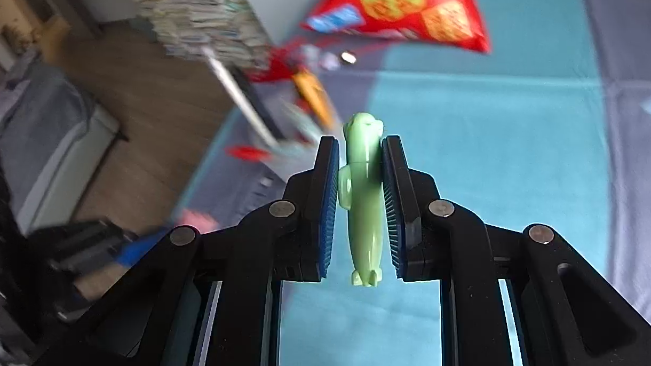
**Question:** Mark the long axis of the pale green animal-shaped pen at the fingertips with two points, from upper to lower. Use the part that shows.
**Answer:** [362, 112] and [366, 286]

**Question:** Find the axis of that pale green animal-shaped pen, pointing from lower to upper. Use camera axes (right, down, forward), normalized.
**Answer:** [-0.02, -0.99, -0.15]

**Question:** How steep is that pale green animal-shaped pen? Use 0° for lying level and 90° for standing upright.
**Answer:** 32 degrees

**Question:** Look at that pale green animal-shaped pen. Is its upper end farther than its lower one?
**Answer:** no

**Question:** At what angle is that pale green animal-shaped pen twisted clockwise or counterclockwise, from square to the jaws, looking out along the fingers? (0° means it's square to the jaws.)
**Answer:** counterclockwise by 2 degrees

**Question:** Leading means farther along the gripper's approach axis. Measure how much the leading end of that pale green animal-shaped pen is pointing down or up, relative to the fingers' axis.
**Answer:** up by 62 degrees

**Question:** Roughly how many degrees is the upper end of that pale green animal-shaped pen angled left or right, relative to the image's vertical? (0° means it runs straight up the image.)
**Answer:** left by 2 degrees

